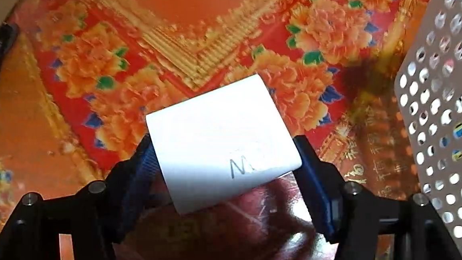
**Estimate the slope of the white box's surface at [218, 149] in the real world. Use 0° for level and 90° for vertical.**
7°.

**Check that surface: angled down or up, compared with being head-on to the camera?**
Up.

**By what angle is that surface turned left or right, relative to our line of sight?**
Left by 3°.

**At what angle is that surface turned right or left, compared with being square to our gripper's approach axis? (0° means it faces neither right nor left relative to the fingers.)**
Left by 4°.

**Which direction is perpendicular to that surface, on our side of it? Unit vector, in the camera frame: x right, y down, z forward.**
[-0.01, -0.28, -0.96]

